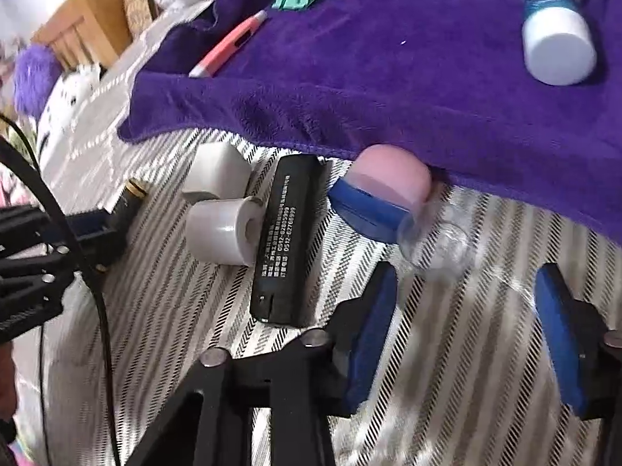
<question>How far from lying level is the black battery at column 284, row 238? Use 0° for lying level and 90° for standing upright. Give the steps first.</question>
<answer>Ends: upper column 303, row 153; lower column 273, row 324
Axis, lower to upper (right, down, forward): (0.16, -0.91, 0.39)
Up: (-0.40, -0.40, -0.82)
Result: 1 degree.</answer>
